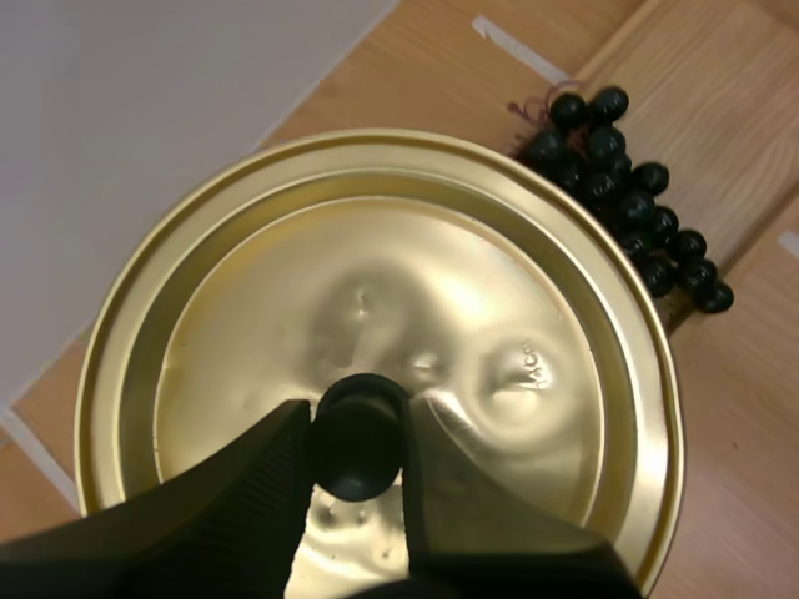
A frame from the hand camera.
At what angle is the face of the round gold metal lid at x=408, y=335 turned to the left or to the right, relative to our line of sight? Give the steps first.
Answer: Normal (right, down, forward): x=-0.13, y=-0.06, z=-0.99
Result: 6° left
